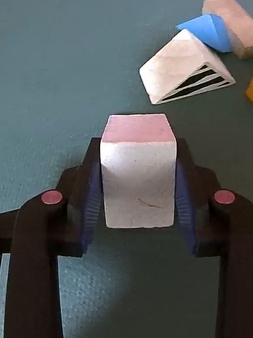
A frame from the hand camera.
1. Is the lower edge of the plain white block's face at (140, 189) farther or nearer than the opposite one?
farther
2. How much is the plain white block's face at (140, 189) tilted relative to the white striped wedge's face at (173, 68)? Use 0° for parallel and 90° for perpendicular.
51 deg
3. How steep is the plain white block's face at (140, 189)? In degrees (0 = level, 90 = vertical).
53 deg
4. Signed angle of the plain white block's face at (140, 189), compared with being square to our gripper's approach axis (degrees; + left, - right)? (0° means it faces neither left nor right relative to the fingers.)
-1
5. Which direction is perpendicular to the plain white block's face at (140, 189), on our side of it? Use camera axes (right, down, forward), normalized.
[-0.01, 0.52, -0.85]
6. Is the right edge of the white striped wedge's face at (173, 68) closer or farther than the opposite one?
closer
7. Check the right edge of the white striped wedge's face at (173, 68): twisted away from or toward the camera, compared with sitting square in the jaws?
toward
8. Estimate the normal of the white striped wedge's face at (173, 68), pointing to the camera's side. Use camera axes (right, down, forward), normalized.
[-0.66, -0.03, -0.75]
